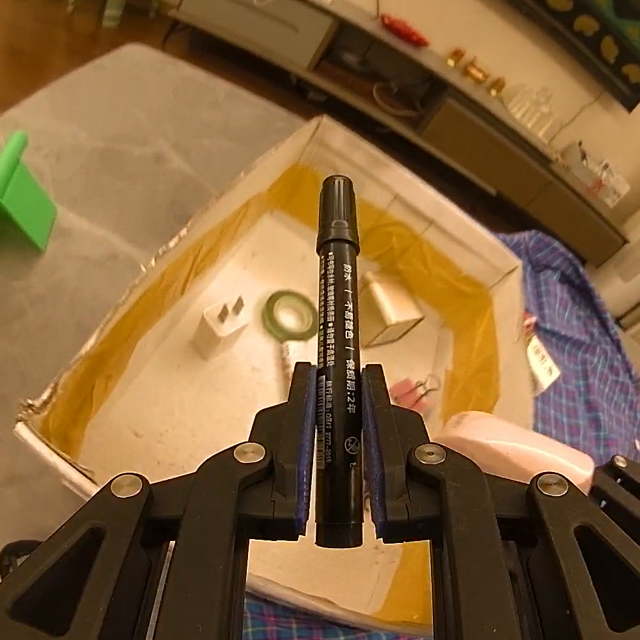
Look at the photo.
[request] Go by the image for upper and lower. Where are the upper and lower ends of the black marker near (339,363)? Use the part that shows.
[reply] (339,175) and (338,548)
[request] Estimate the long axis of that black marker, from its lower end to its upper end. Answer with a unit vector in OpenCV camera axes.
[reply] (0.02, -0.91, 0.41)
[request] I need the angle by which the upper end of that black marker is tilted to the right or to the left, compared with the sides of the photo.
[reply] 0 deg
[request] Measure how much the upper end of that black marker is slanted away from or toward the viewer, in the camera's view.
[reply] away by 23 deg
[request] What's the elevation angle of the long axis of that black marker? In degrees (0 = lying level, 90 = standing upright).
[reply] 9 deg
